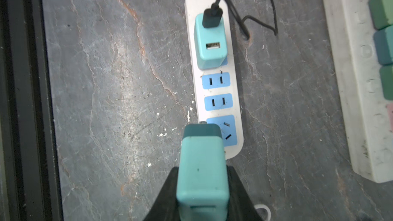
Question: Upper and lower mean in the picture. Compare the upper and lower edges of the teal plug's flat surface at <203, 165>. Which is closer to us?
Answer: lower

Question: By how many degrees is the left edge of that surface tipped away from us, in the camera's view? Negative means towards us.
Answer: 2

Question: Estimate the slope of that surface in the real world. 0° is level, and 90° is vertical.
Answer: 52°

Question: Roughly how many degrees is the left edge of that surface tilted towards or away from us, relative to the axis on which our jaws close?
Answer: 2° away

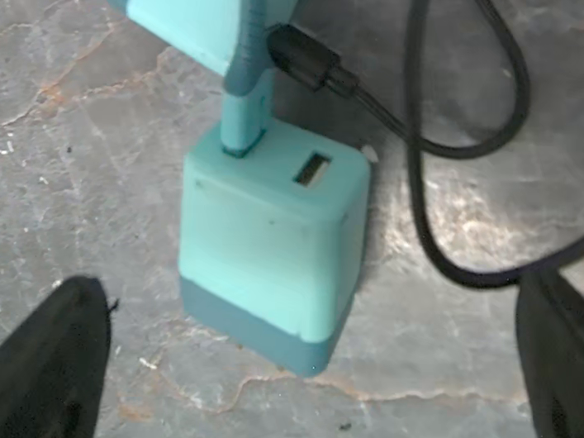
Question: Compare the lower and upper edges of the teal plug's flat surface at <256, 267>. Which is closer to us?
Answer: upper

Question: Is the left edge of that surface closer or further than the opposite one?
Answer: further

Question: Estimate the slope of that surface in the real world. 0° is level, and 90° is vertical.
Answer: 5°

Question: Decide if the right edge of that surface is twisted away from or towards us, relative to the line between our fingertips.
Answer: towards

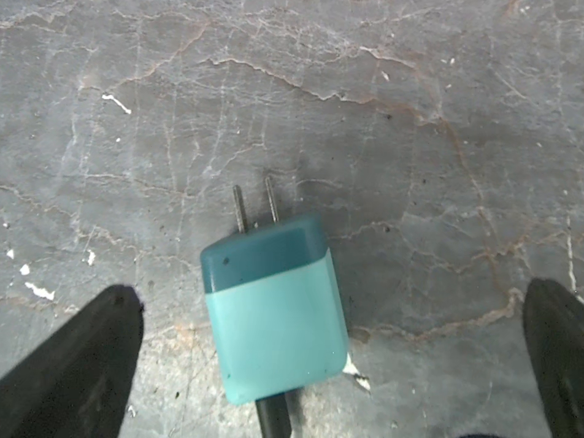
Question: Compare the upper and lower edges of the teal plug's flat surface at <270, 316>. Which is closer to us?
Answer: upper

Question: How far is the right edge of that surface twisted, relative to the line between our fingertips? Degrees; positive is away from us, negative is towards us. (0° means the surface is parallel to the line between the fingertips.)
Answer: -4

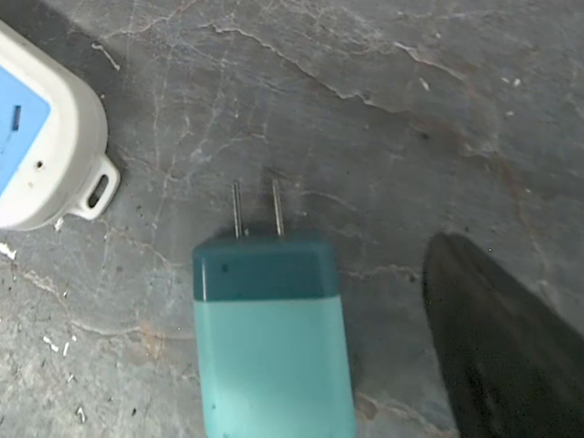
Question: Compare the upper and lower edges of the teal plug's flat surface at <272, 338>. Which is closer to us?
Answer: upper

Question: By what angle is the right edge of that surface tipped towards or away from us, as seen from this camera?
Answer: 2° towards

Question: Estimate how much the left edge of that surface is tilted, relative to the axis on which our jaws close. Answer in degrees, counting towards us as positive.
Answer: -12

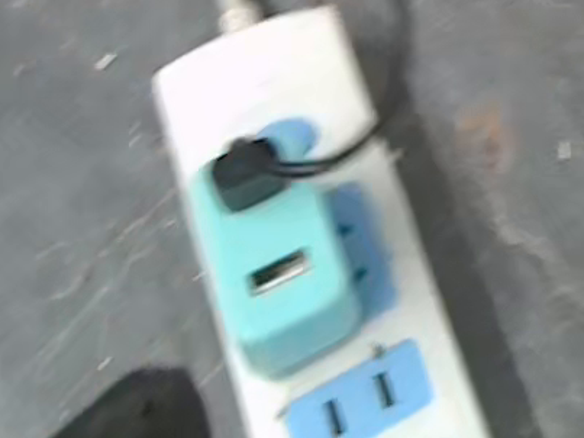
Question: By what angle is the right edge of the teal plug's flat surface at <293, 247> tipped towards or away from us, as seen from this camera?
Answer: 5° towards

